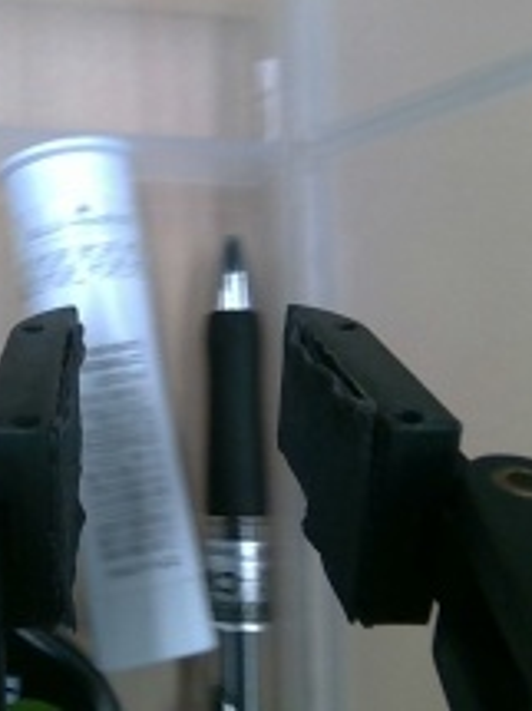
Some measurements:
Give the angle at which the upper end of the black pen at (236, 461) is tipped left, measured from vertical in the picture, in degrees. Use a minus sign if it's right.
1
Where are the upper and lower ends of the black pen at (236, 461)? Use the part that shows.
(233, 239) and (239, 710)
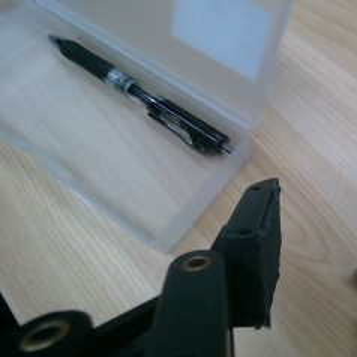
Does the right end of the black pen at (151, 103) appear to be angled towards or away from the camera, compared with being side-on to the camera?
Towards
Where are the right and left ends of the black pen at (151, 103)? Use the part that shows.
(228, 154) and (50, 35)
